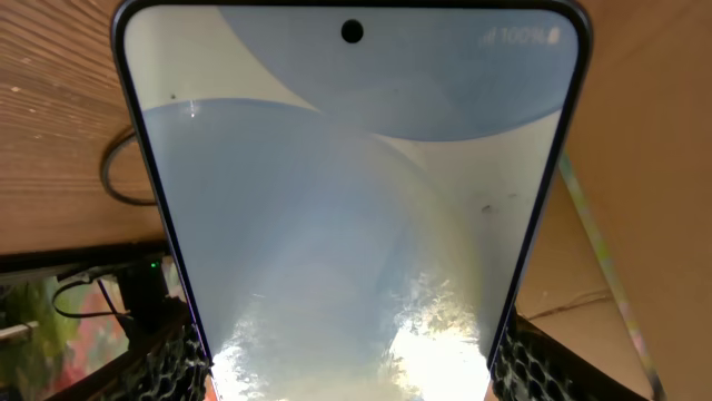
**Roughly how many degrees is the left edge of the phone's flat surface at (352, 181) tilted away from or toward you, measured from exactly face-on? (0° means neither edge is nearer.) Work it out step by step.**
Normal (right, down, forward): [-0.02, 0.46, -0.89]
Result: 2 deg away from me

